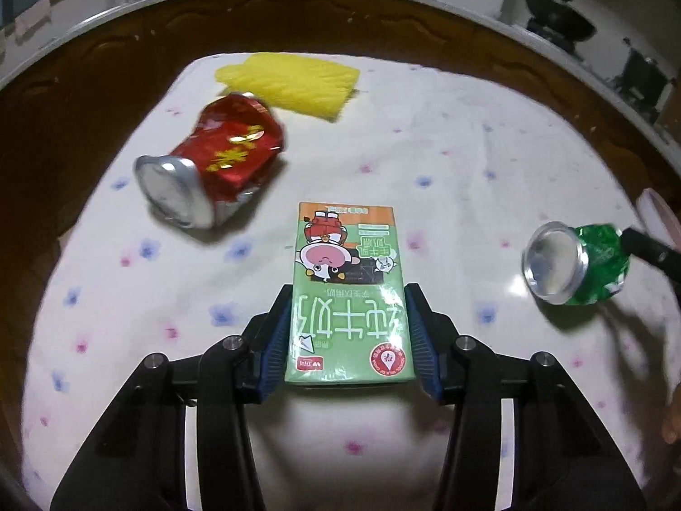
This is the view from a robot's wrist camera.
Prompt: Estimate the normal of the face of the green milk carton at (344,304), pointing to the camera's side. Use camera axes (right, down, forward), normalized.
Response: [0.07, -0.53, -0.85]

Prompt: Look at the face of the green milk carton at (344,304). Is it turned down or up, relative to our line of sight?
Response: Up

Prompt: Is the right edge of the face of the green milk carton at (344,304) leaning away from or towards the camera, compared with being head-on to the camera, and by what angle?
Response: Away by 5 deg

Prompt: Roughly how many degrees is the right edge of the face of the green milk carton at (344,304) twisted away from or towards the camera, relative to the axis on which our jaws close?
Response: Away by 5 deg

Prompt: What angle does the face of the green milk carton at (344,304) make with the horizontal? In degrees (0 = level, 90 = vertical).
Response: 2 deg

